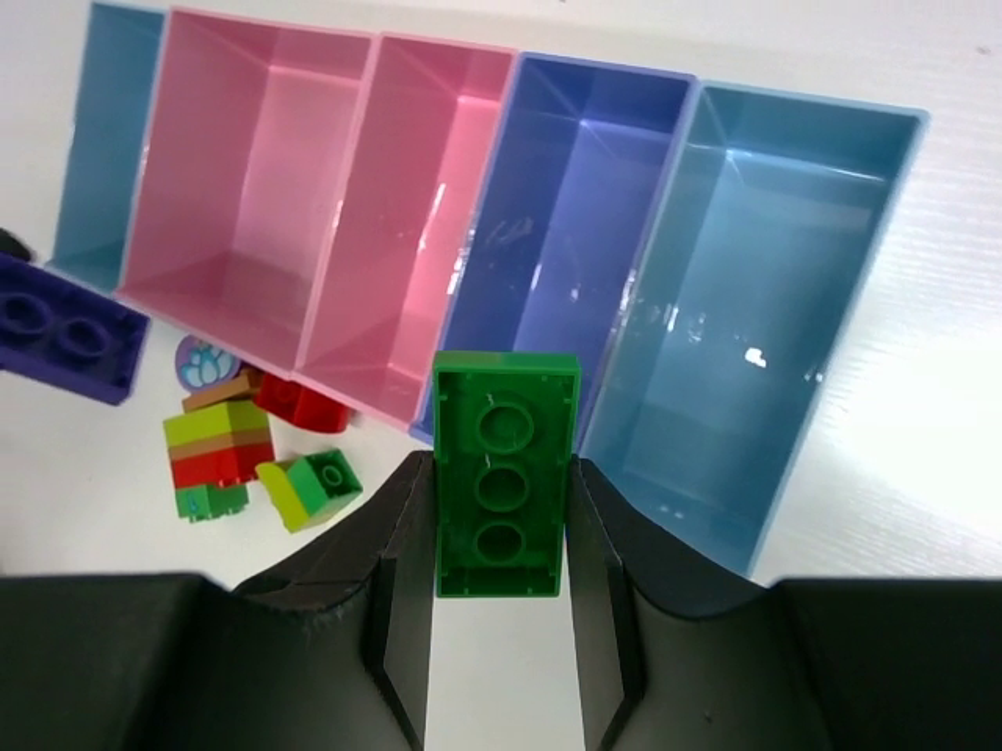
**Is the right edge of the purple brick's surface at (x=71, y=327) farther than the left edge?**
yes

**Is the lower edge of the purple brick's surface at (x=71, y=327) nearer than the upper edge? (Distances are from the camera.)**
yes

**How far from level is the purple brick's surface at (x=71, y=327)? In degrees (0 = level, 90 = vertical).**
78°

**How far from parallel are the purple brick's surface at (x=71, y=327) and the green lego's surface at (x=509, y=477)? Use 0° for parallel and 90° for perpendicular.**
60°

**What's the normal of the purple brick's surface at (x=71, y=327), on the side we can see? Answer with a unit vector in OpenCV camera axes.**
(0.74, -0.30, -0.61)

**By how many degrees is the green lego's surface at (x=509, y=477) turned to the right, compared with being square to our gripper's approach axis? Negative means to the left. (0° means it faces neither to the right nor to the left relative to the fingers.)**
2

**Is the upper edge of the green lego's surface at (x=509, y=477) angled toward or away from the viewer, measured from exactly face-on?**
toward

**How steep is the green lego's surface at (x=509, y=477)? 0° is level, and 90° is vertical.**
33°

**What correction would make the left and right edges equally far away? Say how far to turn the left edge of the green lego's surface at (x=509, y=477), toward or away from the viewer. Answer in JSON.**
{"turn": "away", "degrees": 3}

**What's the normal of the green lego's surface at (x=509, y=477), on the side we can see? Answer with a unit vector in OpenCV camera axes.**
(0.03, 0.32, -0.95)

